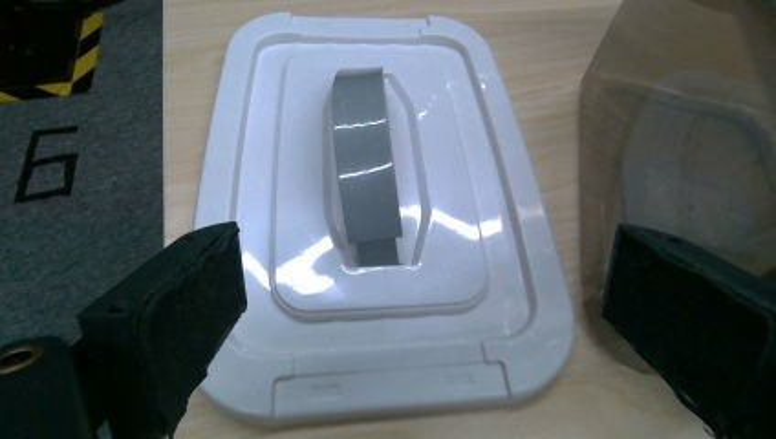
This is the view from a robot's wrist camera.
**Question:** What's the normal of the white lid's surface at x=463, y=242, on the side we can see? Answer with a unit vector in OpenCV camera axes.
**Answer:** x=0.07, y=-0.50, z=-0.86

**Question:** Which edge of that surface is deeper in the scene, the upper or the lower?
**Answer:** The upper edge

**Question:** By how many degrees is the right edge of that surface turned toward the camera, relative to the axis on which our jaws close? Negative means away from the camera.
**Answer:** -4

